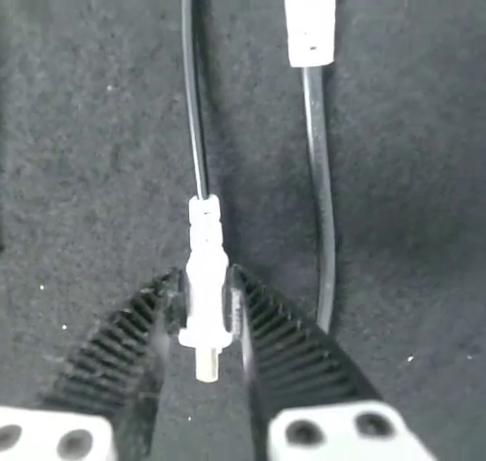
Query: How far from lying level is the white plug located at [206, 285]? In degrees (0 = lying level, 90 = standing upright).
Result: 24°
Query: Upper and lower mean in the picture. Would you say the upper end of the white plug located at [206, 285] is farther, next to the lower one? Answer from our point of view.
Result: No
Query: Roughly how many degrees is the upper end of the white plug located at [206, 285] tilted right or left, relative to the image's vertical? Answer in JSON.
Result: {"direction": "none", "degrees": 0}
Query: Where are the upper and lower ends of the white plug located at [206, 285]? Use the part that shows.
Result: [206, 195] and [205, 381]
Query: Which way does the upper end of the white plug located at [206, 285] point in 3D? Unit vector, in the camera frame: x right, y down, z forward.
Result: x=0.01, y=-1.00, z=-0.08
